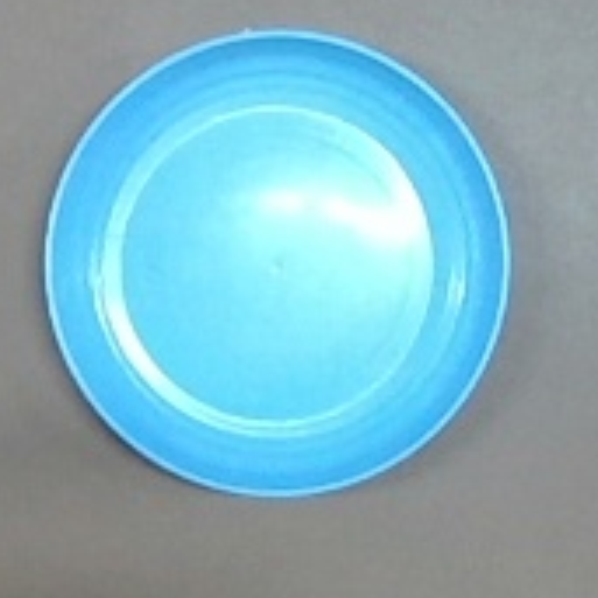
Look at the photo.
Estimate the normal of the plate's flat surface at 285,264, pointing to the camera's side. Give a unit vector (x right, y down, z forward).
[0.01, 0.02, -1.00]
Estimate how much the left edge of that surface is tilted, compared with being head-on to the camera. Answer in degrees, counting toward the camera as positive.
0
